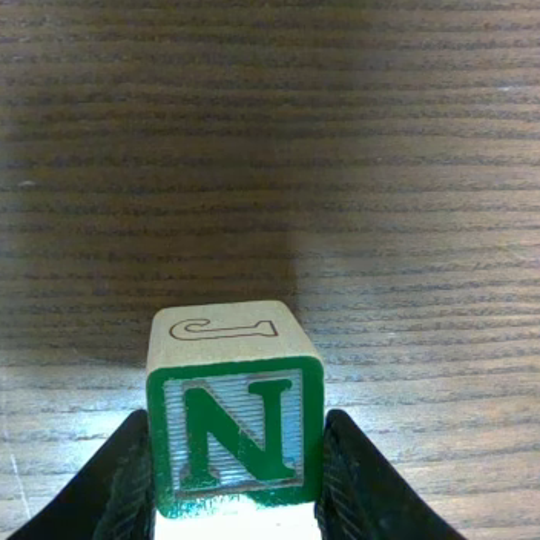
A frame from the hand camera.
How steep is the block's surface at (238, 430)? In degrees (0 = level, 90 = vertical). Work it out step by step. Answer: Normal (right, down, forward): x=0.15, y=0.14, z=-0.98
Up: x=0.18, y=0.24, z=-0.95
Result: 6 degrees
